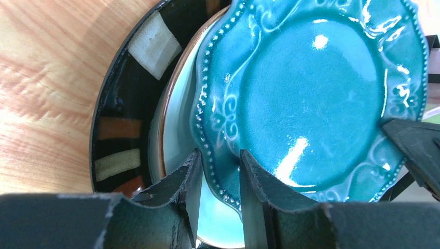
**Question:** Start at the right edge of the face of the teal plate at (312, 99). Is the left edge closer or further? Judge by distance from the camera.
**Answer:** Closer

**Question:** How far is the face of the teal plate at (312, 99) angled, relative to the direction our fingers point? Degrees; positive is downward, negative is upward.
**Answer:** -41

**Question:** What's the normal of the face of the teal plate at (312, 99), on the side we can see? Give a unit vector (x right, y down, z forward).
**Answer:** (0.35, 0.17, -0.92)

